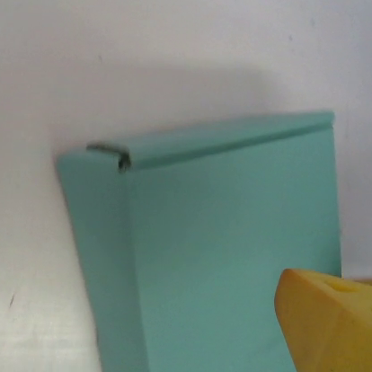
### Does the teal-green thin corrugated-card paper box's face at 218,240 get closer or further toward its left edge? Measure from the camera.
closer

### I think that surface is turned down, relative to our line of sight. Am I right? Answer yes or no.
yes

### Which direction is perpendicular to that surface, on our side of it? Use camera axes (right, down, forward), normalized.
(0.60, 0.16, -0.78)

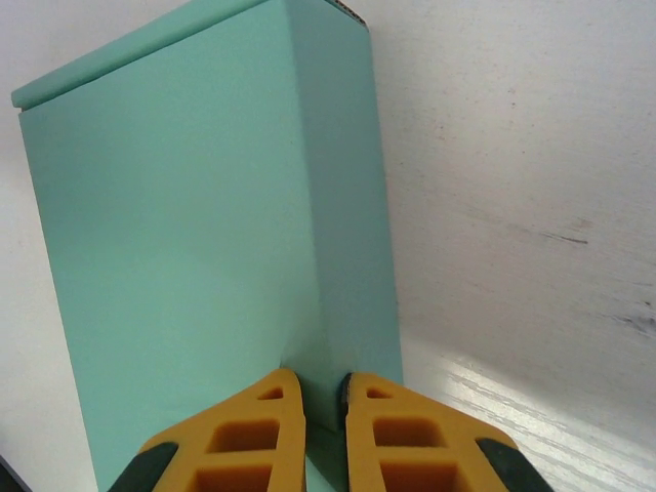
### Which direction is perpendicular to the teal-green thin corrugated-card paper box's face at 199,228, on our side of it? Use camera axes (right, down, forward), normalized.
(-0.47, 0.18, -0.86)

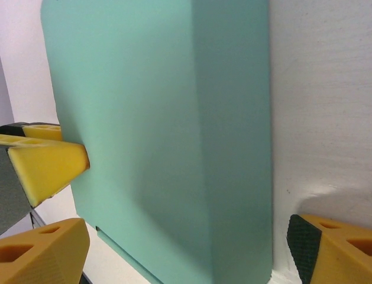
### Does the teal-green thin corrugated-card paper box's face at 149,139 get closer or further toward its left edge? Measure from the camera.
further

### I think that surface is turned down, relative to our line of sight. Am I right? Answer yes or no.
yes

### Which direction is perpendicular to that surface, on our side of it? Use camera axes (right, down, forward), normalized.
(-0.68, 0.19, -0.70)

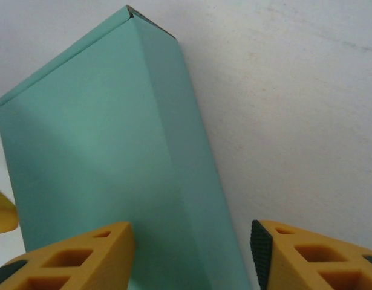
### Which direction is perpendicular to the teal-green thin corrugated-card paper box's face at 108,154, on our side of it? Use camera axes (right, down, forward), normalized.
(-0.44, 0.08, -0.90)

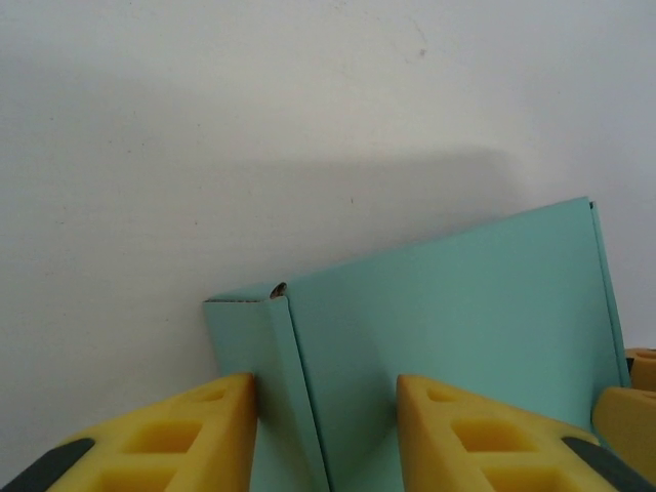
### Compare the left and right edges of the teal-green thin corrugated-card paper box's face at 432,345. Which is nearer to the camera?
the left edge

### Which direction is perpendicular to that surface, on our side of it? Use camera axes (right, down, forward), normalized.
(0.50, -0.10, -0.86)

